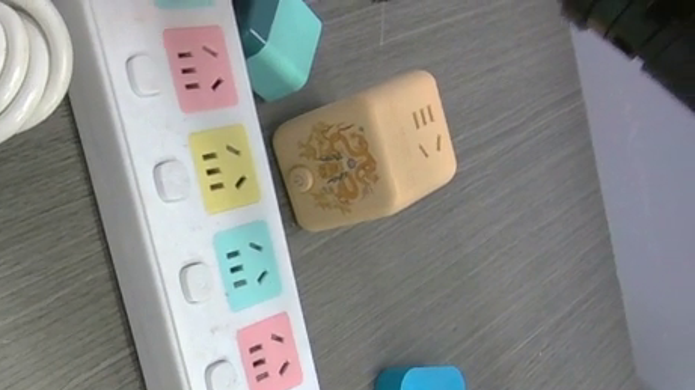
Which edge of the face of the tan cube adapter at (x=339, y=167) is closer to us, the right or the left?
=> Right.
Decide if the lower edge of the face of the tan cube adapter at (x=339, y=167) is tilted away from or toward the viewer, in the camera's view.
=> Away.
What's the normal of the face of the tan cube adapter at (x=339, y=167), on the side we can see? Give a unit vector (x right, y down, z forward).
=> (-0.50, 0.27, -0.82)
